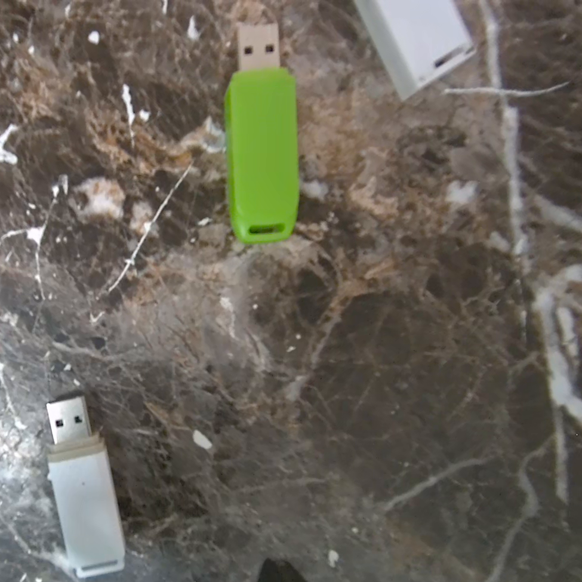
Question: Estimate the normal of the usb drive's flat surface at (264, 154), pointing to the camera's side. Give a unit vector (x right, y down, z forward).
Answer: x=0.35, y=-0.08, z=-0.93

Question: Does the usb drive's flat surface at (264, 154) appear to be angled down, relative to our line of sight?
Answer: No

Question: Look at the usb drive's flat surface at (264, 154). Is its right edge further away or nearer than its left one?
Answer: Further away

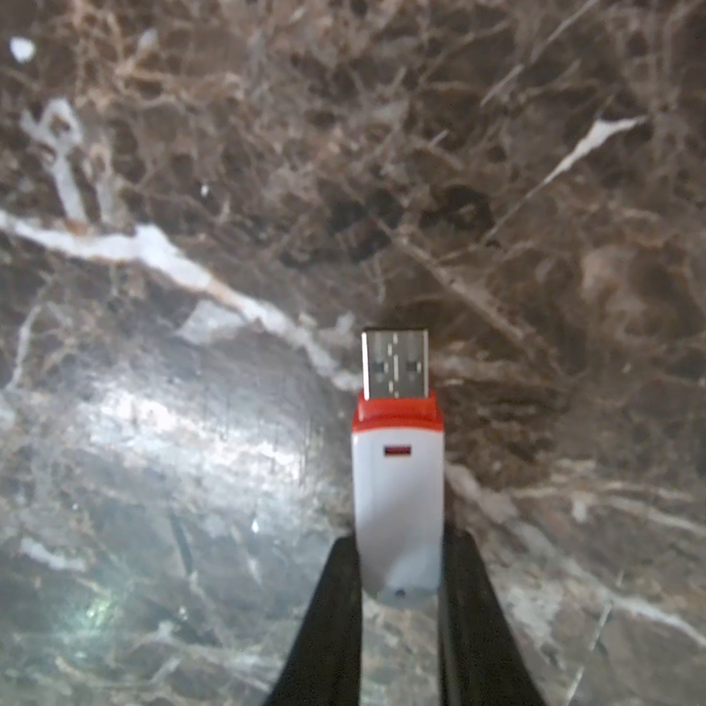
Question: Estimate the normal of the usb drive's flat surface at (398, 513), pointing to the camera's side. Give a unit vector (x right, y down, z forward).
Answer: x=-0.13, y=0.35, z=-0.93

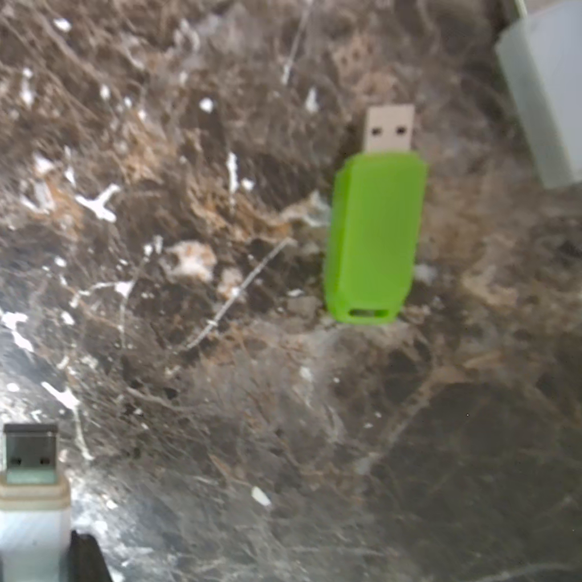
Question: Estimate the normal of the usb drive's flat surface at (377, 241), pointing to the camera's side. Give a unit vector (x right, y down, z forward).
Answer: x=0.40, y=0.02, z=-0.92

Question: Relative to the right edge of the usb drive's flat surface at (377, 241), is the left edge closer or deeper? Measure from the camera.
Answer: Closer

